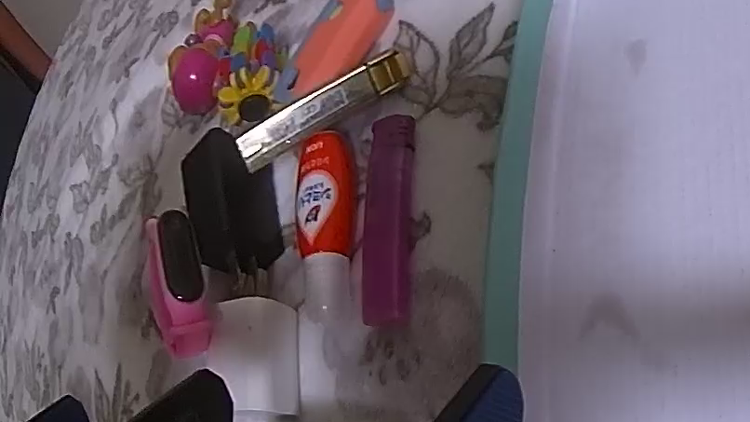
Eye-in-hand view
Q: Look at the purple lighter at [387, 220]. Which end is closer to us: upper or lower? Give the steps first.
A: Ends: upper [395, 114]; lower [387, 326]
Axis, lower to upper (right, down, forward): x=0.05, y=-0.93, z=0.36
Result: lower
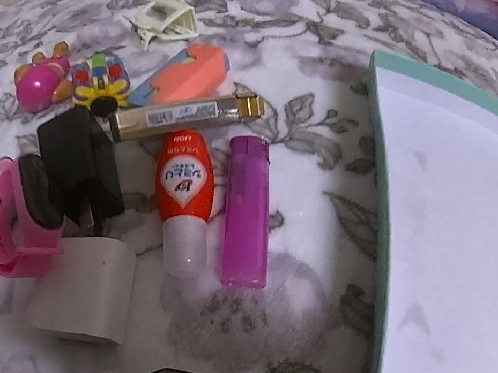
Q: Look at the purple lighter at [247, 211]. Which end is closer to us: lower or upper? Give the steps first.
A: Ends: upper [249, 136]; lower [243, 287]
Axis, lower to upper (right, down, forward): x=0.04, y=-0.83, z=0.55
Result: lower
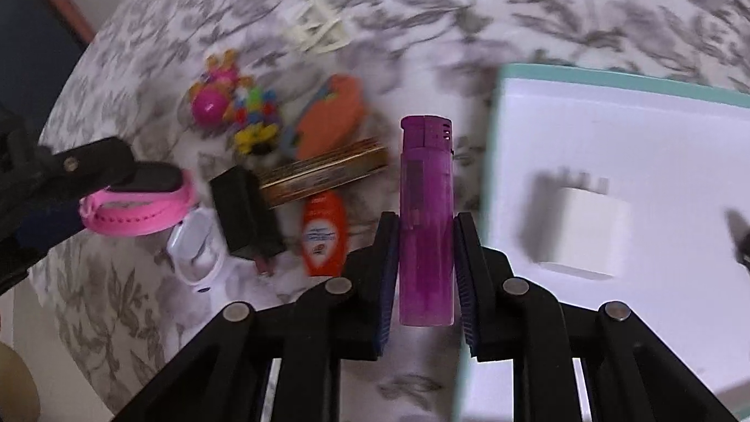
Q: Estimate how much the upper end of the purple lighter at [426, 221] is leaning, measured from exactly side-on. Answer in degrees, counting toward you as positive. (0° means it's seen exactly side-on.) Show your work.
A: Ends: upper [426, 116]; lower [426, 326]
Axis, lower to upper (right, down, forward): x=0.02, y=-1.00, z=0.01
Result: 1
